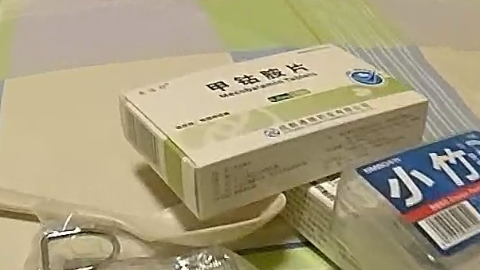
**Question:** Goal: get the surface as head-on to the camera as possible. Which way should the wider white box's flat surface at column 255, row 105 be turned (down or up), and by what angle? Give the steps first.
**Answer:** Normal (right, down, forward): (0.02, -0.85, -0.53)
Result: Turn it 61 degrees down

